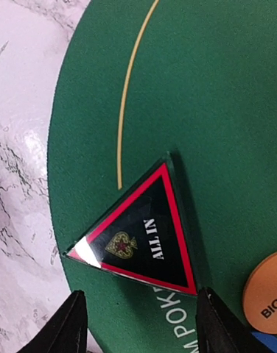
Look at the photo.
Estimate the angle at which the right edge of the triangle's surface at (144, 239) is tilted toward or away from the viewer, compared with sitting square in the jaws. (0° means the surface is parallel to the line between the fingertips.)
toward the viewer by 8°
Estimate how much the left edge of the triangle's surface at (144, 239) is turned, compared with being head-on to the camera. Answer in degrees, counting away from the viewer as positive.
7
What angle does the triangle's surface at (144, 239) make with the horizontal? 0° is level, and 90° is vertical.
1°
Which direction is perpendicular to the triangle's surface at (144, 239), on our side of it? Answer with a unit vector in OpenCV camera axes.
(-0.14, 0.01, -0.99)
